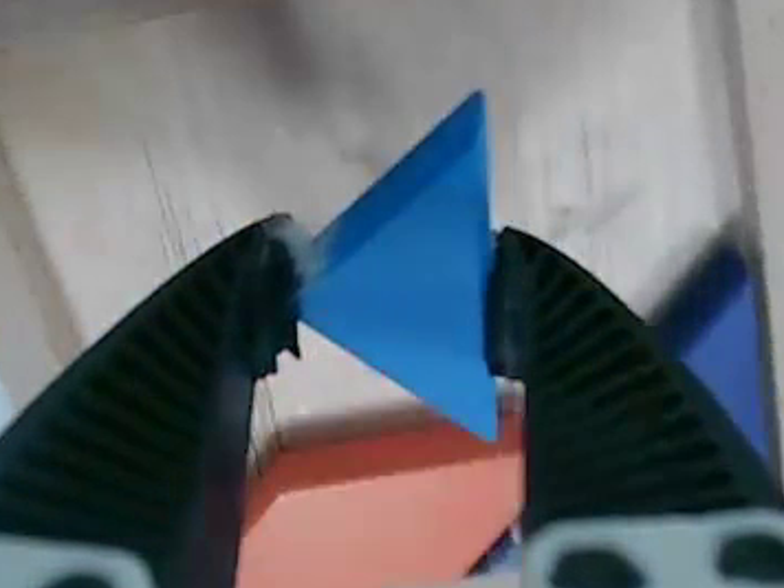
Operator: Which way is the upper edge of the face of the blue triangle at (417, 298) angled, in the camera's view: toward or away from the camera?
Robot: toward the camera
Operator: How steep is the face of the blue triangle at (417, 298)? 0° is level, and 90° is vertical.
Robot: 5 degrees
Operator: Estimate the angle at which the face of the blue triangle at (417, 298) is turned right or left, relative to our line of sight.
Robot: right by 5 degrees
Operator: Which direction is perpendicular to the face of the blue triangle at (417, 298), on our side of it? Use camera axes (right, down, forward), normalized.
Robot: [0.05, 0.46, -0.89]
